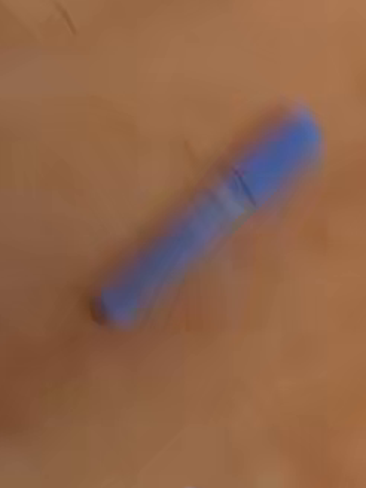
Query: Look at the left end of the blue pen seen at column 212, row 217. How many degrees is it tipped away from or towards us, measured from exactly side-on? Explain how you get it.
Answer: Ends: left column 102, row 321; right column 314, row 120
Axis, right to left (right, down, forward): (-0.57, 0.57, -0.59)
Result: Towards us by 39°
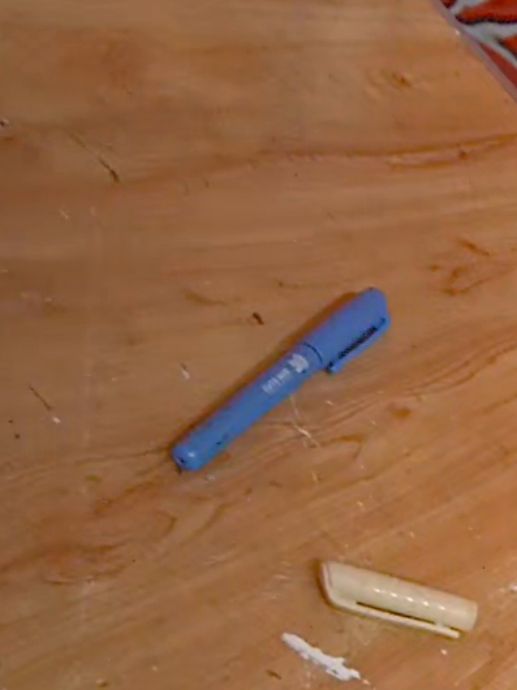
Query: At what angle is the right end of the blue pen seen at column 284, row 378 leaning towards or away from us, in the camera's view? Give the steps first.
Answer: Ends: right column 387, row 298; left column 173, row 463
Axis, left to right (right, down, forward): (0.58, -0.46, 0.67)
Result: Away from us by 43°
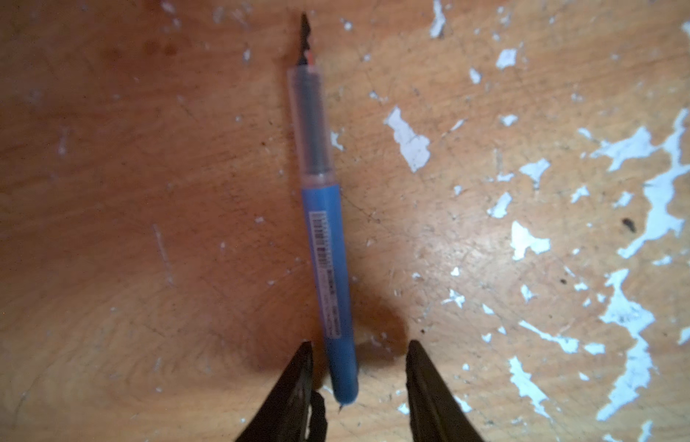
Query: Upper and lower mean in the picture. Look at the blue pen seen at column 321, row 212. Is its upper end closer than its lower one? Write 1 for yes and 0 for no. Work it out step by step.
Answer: Ends: upper column 294, row 13; lower column 348, row 404
Axis, lower to upper (right, down, forward): (-0.13, -0.97, -0.20)
Result: 1
